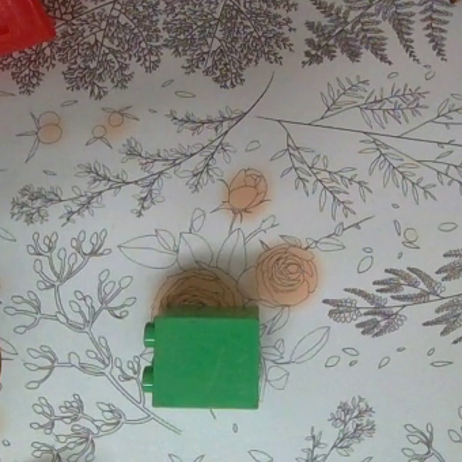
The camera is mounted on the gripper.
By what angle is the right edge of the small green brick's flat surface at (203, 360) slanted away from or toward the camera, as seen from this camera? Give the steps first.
Normal (right, down, forward): (-0.05, 0.00, -1.00)
Result: toward by 6 deg
